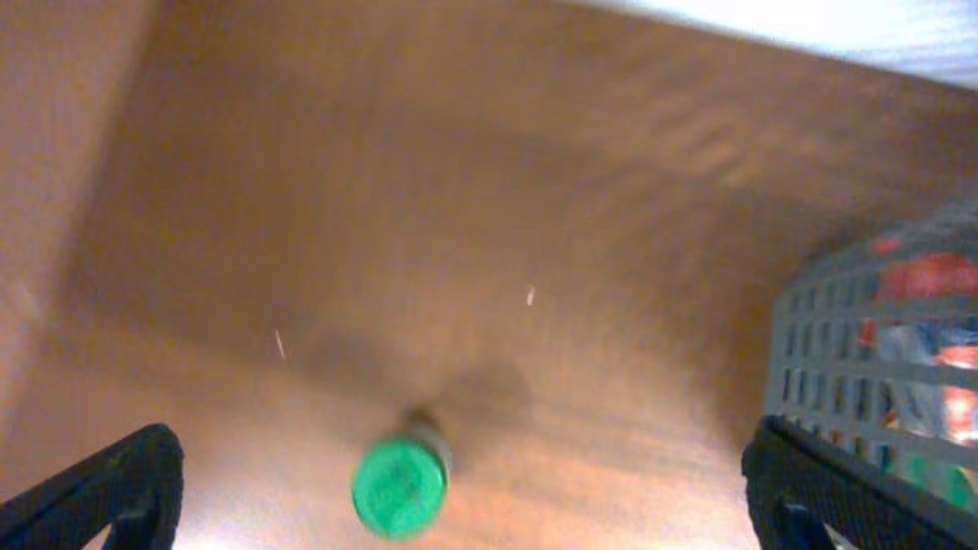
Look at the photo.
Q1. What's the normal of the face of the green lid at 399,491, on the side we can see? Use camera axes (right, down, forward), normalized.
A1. (0.04, -0.13, -0.99)

